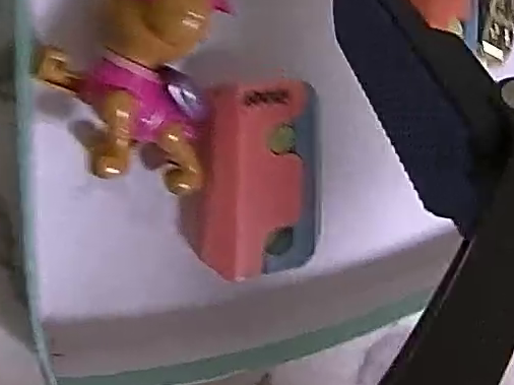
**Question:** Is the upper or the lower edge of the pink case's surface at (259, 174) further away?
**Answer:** The lower edge

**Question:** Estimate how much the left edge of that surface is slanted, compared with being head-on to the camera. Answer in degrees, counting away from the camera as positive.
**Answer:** -30

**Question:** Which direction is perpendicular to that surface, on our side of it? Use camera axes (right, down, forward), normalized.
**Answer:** x=0.50, y=0.17, z=-0.85

